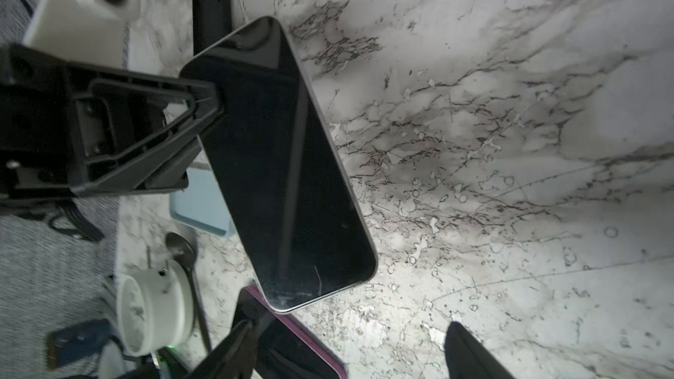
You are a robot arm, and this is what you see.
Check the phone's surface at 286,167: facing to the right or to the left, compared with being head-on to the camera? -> Left
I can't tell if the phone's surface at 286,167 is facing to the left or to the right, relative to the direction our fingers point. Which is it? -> Left
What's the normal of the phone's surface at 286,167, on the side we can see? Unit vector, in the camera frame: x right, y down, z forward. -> x=-0.26, y=0.06, z=-0.96
